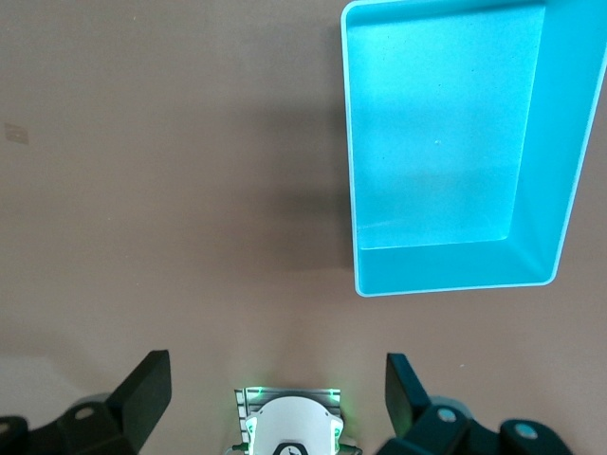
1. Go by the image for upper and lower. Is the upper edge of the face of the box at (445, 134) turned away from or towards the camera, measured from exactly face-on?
Towards.
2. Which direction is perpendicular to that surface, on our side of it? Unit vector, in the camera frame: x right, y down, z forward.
(-0.04, 0.42, -0.91)
